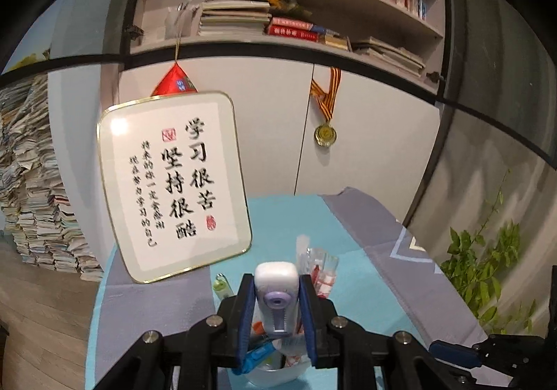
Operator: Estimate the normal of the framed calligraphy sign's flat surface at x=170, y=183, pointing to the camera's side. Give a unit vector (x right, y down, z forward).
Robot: (0.51, 0.05, -0.86)
